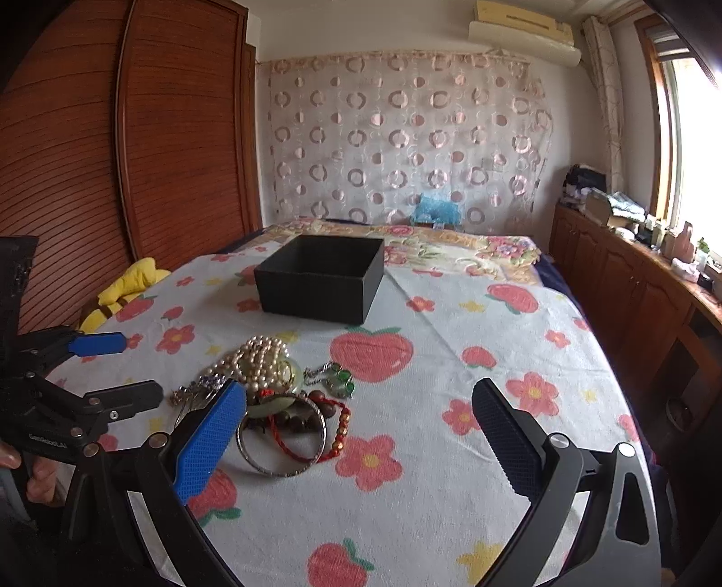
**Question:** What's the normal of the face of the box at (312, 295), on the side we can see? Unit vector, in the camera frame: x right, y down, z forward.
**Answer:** (-0.23, 0.48, -0.84)

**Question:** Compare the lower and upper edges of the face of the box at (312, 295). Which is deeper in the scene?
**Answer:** lower

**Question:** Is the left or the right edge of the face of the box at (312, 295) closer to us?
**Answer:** right

